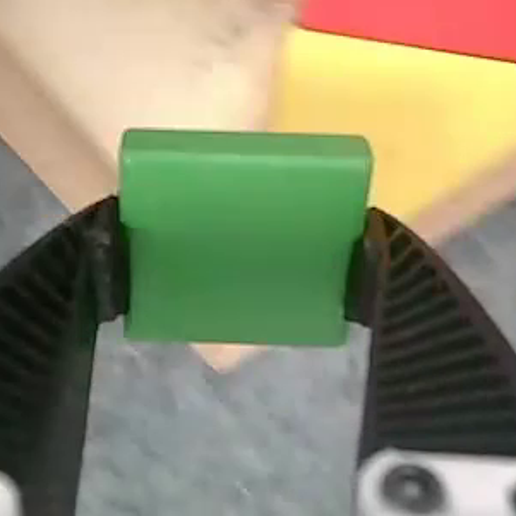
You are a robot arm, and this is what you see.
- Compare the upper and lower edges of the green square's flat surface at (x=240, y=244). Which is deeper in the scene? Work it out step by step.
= Normal (right, down, forward): [0.02, 0.54, -0.84]
Result: lower
